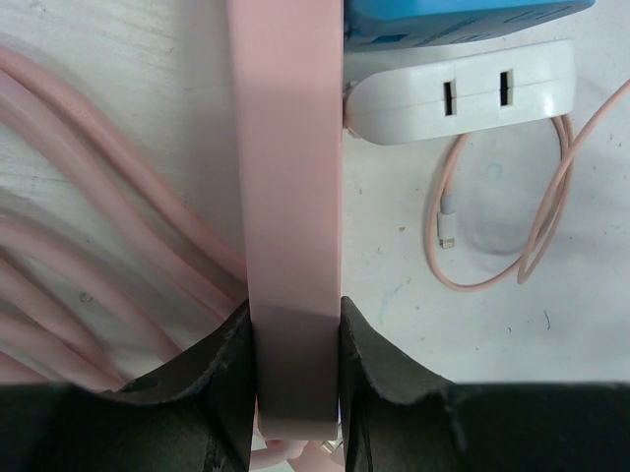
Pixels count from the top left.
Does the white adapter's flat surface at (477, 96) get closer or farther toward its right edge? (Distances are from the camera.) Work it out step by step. Normal (right, down, forward): x=0.12, y=0.33, z=-0.94
Result: Farther
